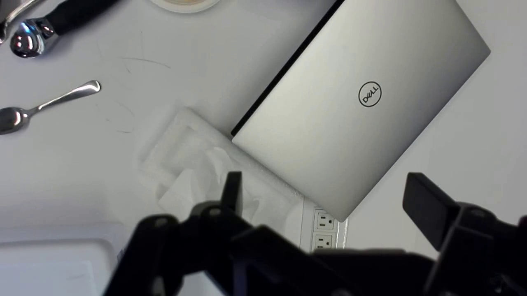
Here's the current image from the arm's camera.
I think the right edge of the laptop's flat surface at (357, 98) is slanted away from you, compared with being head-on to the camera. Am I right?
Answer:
Yes.
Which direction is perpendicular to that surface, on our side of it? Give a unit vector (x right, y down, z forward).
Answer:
x=0.09, y=0.19, z=-0.98
